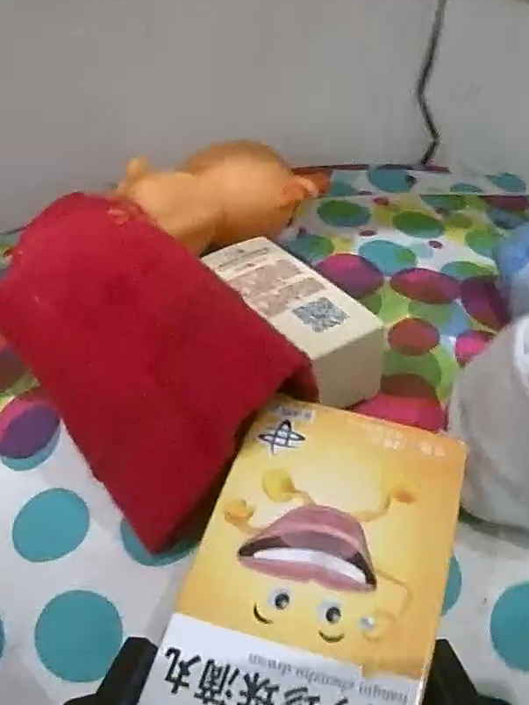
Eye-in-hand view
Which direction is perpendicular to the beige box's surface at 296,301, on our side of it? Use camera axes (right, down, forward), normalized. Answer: (-0.01, -0.74, -0.67)
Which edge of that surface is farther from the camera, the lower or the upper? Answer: The upper edge
